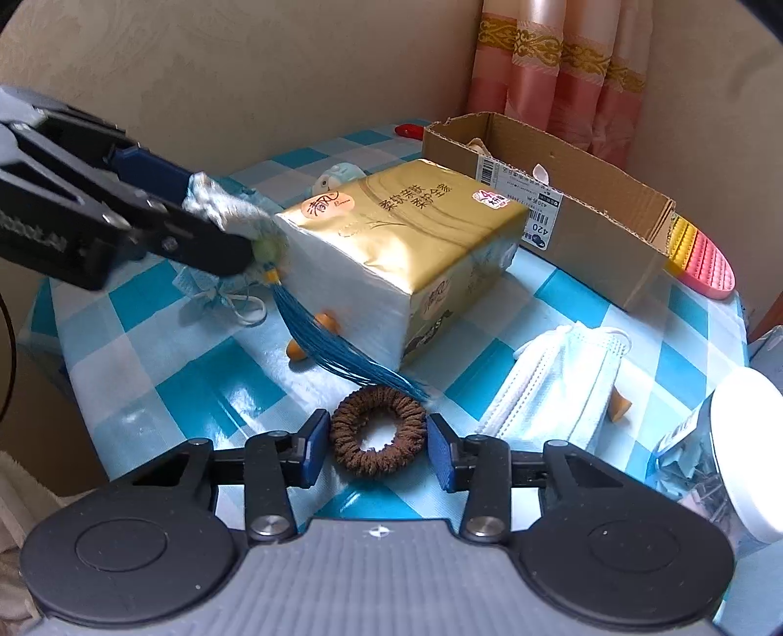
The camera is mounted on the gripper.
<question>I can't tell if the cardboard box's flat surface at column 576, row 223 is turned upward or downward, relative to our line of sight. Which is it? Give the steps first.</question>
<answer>Normal (right, down, forward): x=-0.65, y=0.55, z=-0.53
Result: down</answer>
